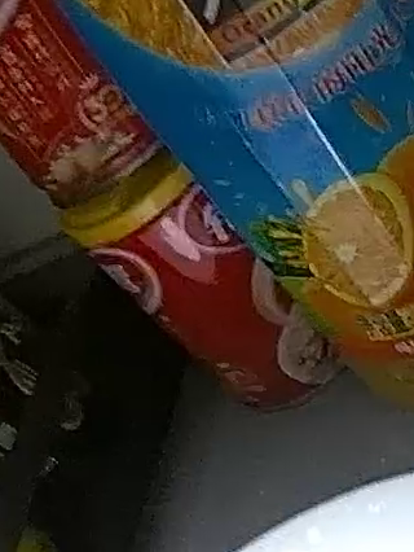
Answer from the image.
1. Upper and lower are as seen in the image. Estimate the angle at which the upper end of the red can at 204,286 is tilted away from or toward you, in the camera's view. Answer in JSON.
{"direction": "toward", "degrees": 30}
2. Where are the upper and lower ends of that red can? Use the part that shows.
102,172 and 310,399
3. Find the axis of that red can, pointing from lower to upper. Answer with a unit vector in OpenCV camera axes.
[-0.60, -0.64, -0.48]
